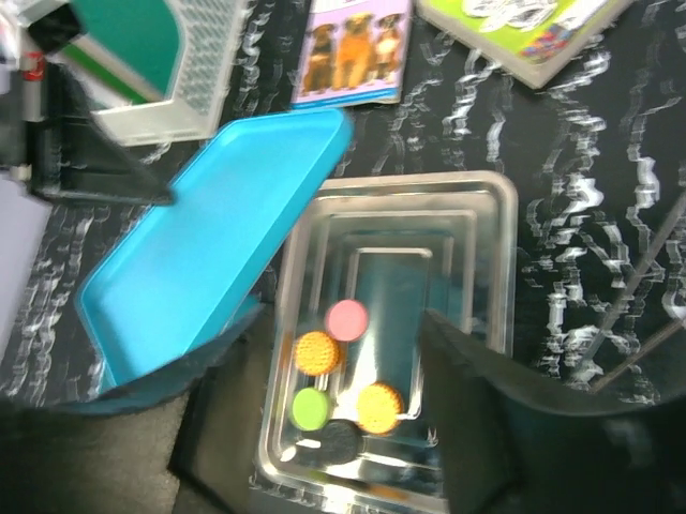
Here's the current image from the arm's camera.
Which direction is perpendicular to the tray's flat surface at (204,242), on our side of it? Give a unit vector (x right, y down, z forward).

x=-0.57, y=-0.56, z=-0.60

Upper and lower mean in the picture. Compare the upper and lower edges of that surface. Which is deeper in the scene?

Upper

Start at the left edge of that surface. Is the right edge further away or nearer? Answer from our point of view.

Nearer

